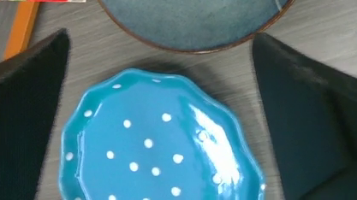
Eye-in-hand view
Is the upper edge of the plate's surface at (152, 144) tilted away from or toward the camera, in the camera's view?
toward

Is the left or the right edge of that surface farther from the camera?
left

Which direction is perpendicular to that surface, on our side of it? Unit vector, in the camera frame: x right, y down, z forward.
x=-0.34, y=0.26, z=-0.90

